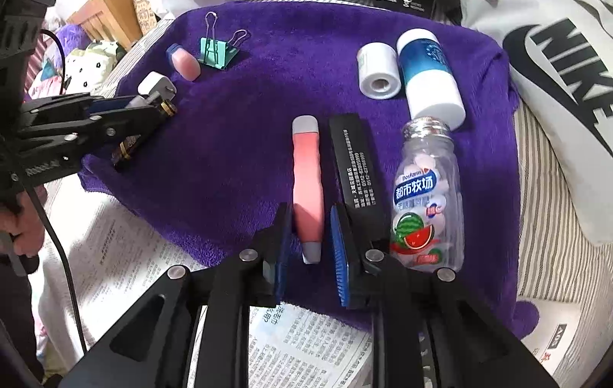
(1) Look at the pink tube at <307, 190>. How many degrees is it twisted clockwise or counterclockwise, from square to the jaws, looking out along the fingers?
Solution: counterclockwise by 4 degrees
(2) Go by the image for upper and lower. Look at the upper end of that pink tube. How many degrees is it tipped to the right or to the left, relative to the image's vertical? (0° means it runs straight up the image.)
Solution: to the left by 3 degrees
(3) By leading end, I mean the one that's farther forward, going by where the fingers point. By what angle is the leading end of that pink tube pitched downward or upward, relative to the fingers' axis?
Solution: upward by 48 degrees
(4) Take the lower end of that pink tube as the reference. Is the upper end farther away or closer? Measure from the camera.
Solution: farther away
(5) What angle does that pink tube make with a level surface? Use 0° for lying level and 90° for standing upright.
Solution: 0 degrees
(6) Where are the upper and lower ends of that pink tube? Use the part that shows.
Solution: <304, 115> and <311, 264>
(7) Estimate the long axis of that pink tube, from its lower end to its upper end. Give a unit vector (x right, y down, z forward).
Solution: (-0.04, -0.96, 0.28)
